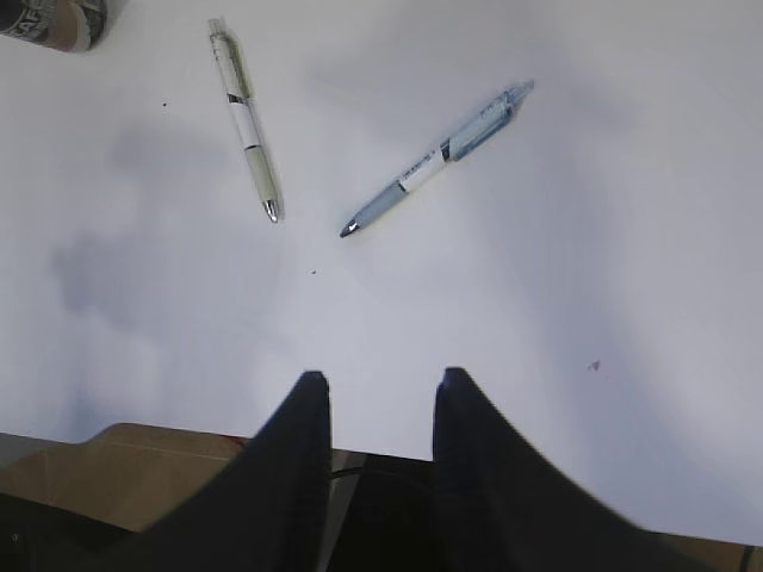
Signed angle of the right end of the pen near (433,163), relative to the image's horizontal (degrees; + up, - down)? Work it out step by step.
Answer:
Ends: right (535,85); left (339,235)
Result: 37
